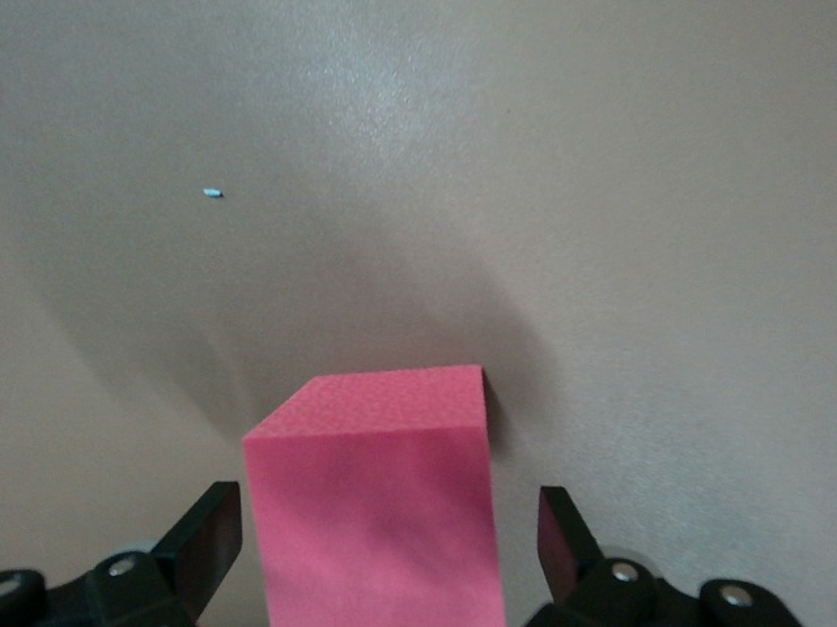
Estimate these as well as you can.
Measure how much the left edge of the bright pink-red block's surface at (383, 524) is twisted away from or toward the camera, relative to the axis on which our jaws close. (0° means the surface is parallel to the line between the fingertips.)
Away from the camera by 4 degrees
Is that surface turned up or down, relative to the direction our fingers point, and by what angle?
Down by 1 degree
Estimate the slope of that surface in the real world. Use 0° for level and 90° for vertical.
1 degree
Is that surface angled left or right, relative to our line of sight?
Left
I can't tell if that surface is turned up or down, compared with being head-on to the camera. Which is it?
Down
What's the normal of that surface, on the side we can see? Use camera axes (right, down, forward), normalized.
x=-0.09, y=0.10, z=-0.99
